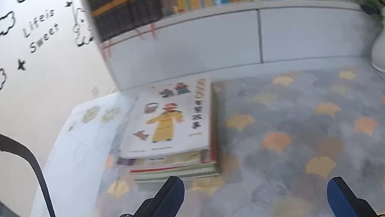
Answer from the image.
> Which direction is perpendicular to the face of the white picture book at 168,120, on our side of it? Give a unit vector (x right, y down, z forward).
(-0.27, -0.75, -0.61)
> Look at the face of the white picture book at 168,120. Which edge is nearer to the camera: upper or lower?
lower
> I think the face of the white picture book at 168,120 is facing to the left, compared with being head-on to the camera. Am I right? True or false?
true
